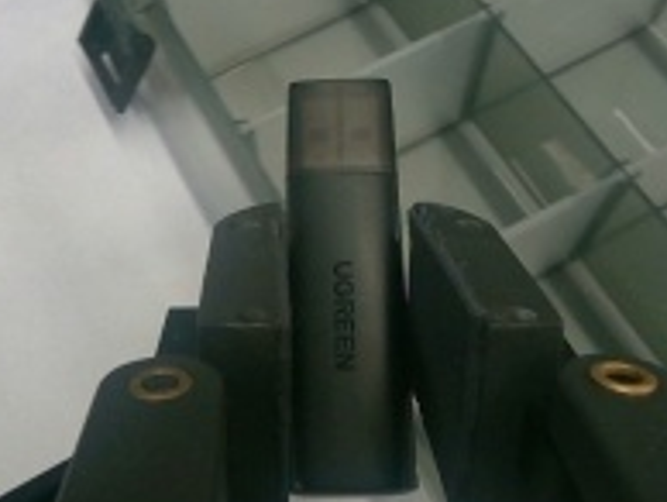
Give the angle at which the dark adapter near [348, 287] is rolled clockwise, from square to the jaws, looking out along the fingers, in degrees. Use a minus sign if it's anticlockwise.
0
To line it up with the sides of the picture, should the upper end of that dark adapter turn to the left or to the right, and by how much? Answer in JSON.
{"turn": "right", "degrees": 1}
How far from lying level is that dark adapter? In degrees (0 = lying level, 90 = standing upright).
5°
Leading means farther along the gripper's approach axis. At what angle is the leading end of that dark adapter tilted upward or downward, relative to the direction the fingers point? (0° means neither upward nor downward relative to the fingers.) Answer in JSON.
{"direction": "up", "degrees": 55}
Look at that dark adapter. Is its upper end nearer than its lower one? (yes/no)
no
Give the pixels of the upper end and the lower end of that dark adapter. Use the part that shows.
[344, 81] and [352, 493]
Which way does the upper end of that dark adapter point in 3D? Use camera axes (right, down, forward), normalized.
(-0.01, -0.94, 0.33)
